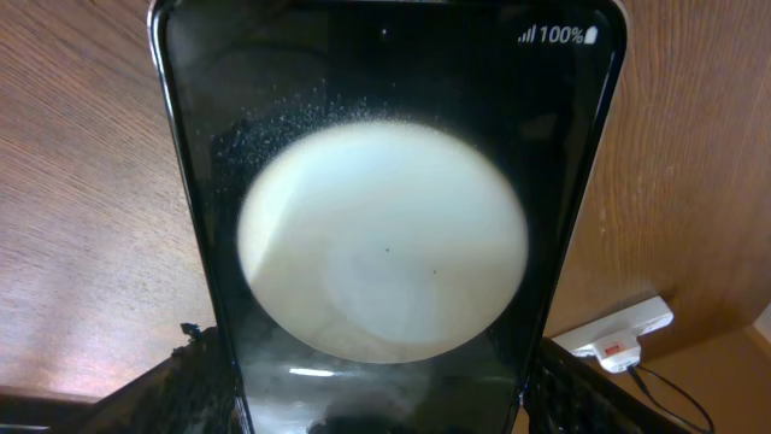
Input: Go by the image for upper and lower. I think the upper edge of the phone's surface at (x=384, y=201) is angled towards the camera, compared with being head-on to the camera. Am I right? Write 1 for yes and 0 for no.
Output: 1
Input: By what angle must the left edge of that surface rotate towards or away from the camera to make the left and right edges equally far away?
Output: turn it 1° away from the camera
